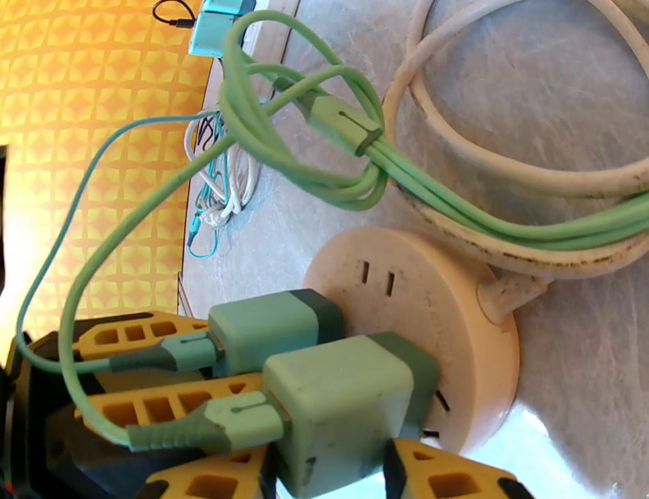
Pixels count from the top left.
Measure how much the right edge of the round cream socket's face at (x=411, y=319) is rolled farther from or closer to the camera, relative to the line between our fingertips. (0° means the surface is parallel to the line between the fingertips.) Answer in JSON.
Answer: {"direction": "closer", "degrees": 55}
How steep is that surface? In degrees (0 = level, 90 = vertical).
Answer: 2 degrees
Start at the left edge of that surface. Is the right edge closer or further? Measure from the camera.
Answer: closer
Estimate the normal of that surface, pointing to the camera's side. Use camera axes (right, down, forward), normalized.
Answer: [-0.84, 0.04, -0.55]
